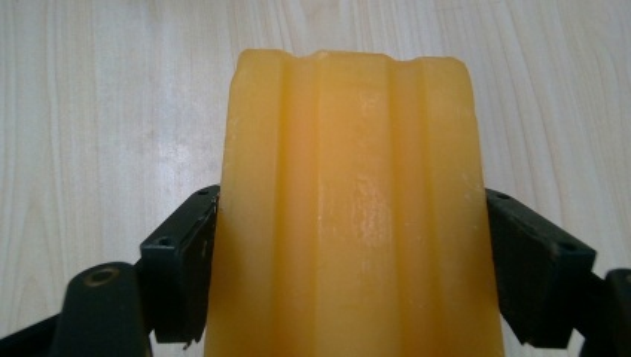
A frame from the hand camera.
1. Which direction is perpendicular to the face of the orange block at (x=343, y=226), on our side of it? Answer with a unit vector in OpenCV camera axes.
x=0.00, y=-0.21, z=-0.98
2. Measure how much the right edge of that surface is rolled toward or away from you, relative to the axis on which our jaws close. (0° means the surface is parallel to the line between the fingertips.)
1 degree toward me.
